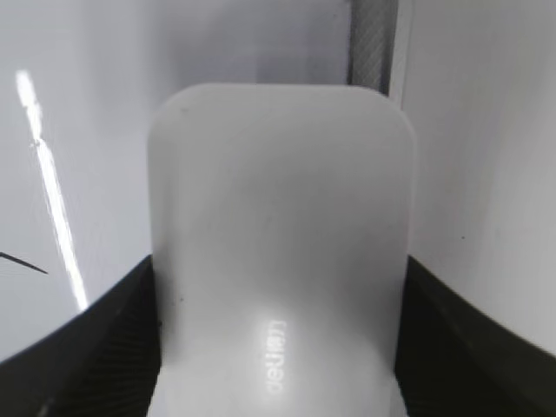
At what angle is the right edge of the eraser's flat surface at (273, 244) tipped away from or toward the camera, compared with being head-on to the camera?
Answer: 1° toward
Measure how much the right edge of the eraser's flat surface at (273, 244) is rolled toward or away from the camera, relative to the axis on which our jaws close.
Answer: 2° toward
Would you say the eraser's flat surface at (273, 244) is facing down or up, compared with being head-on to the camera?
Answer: down
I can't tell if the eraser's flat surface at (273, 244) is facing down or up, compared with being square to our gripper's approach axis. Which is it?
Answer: up
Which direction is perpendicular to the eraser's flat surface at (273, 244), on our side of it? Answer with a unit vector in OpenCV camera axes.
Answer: x=-0.01, y=0.25, z=-0.97
